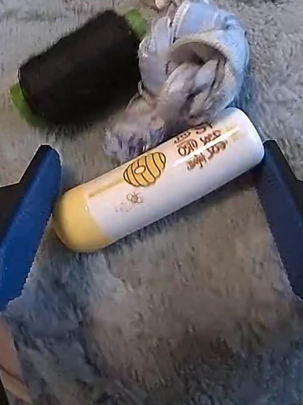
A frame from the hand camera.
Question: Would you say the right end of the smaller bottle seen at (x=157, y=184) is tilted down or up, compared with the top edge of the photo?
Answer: Up

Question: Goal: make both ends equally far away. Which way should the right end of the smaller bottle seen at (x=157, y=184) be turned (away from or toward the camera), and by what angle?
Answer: Turn it 5 deg away from the camera

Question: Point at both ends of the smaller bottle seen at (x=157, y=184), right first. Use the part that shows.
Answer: (x=255, y=129) and (x=56, y=232)

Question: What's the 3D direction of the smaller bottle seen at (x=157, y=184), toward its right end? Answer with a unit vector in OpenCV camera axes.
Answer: (0.88, -0.45, -0.12)

